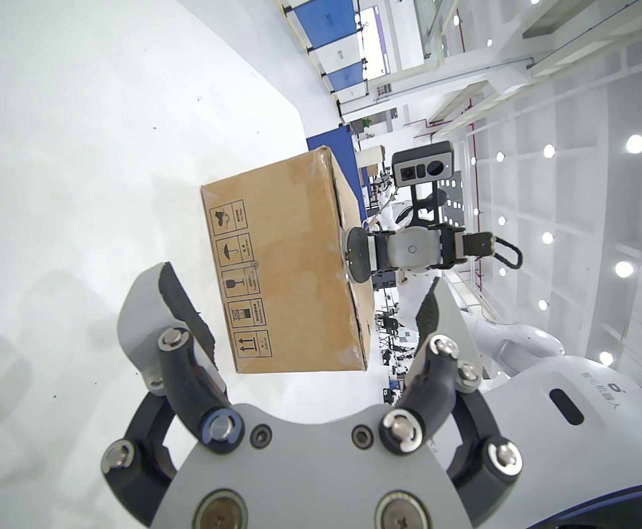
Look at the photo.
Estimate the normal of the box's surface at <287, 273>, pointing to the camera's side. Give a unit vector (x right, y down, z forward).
[-0.22, 0.08, -0.97]
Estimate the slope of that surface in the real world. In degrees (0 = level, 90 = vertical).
88°.
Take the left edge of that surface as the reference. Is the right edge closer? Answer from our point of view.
Yes.
